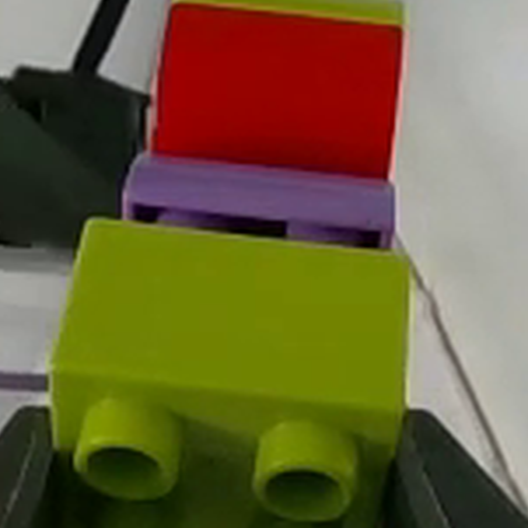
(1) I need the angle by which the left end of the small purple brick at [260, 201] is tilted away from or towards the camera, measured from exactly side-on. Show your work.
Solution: Ends: left [125, 185]; right [396, 216]
Axis, right to left (right, down, forward): [-0.99, -0.11, 0.02]
Result: 2 degrees away
